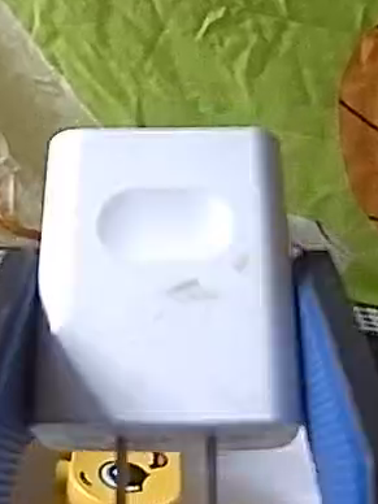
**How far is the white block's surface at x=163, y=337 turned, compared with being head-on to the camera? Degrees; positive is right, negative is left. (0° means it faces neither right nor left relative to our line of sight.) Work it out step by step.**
Normal (right, down, forward): (-0.06, -0.25, -0.97)
Result: -5

